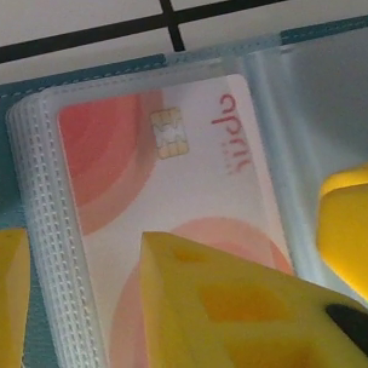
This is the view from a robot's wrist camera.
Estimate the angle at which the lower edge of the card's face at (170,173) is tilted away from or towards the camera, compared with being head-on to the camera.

1° towards the camera

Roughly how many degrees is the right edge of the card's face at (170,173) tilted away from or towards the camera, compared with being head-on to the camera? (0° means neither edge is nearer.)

33° away from the camera

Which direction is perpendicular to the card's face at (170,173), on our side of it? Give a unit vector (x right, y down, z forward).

(0.56, 0.01, -0.83)

